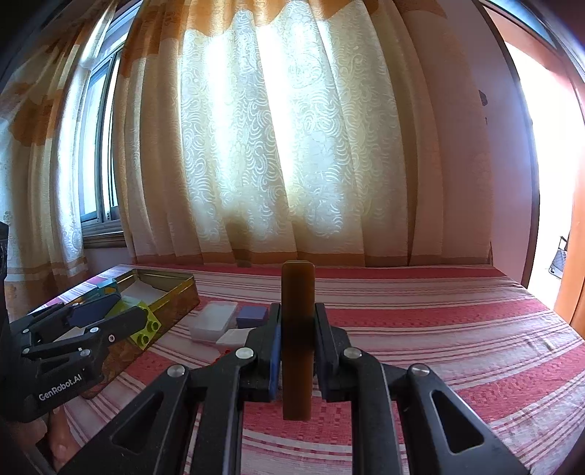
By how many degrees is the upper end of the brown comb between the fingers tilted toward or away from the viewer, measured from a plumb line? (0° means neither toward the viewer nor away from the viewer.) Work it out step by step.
Ends: upper (298, 260); lower (296, 421)
Axis, lower to upper (right, down, forward): (0.01, -0.99, 0.15)
Up: (-0.06, -0.97, -0.22)
Result: Away by 22°

